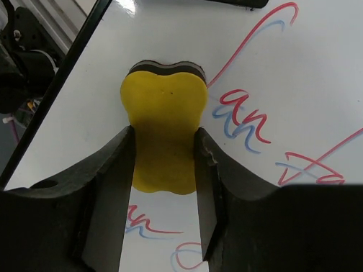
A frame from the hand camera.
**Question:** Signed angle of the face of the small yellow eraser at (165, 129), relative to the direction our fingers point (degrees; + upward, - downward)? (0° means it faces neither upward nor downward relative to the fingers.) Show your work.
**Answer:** Normal (right, down, forward): [-0.04, 0.54, -0.84]
Fingers: [0.00, -0.84, 0.54]
Result: 25

